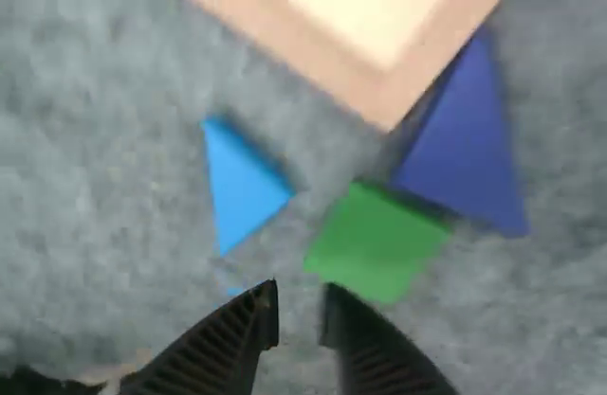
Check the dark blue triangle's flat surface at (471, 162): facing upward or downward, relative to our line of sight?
down
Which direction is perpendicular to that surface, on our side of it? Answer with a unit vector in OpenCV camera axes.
[0.01, 0.47, -0.88]
